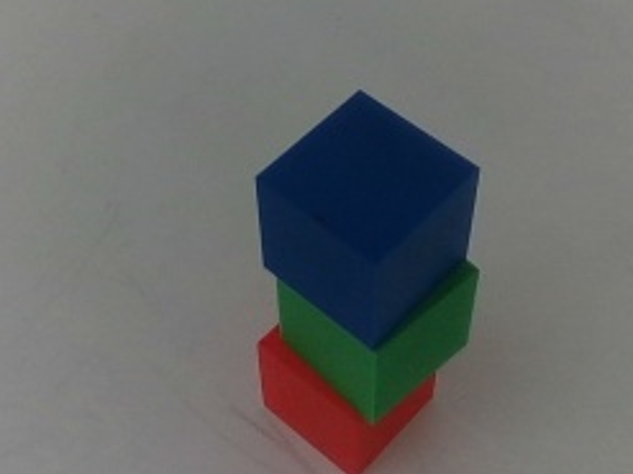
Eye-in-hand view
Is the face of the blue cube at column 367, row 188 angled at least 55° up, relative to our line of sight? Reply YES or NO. NO
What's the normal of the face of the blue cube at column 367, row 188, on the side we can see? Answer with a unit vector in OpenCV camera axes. x=-0.01, y=-0.55, z=-0.84
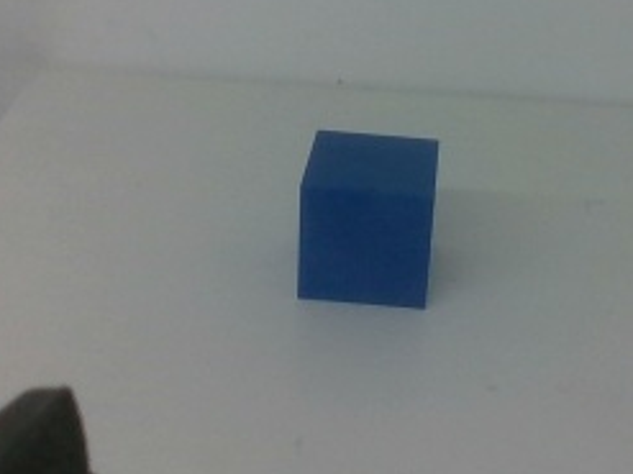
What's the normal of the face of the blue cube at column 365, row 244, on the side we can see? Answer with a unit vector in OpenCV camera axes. x=-0.15, y=0.57, z=-0.81
